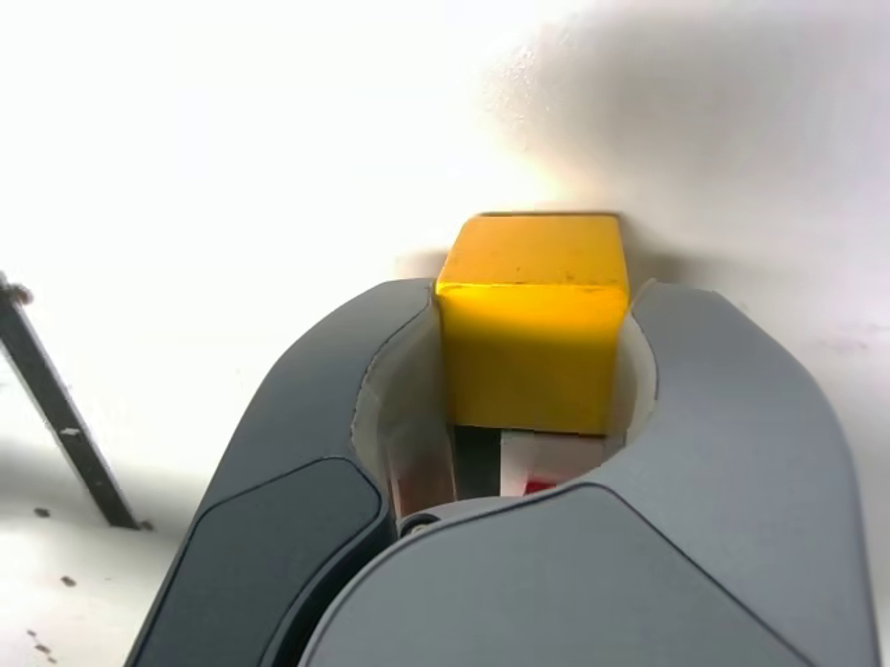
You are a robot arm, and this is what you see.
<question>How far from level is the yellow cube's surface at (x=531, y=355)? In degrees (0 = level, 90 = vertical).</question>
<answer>3°</answer>
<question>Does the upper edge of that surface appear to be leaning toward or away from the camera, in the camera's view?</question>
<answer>Toward</answer>
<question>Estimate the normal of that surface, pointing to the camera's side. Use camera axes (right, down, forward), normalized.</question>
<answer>(-0.22, 0.50, -0.84)</answer>
